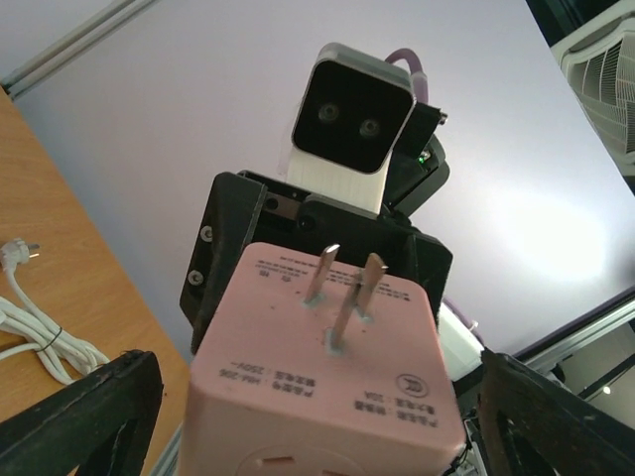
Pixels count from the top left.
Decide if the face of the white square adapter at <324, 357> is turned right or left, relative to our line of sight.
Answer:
Right
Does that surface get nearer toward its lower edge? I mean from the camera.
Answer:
Yes
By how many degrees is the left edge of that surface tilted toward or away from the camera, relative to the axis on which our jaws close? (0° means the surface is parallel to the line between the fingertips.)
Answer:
Toward the camera by 14°
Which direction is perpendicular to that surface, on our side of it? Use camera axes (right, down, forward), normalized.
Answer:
x=0.24, y=-0.85, z=-0.47
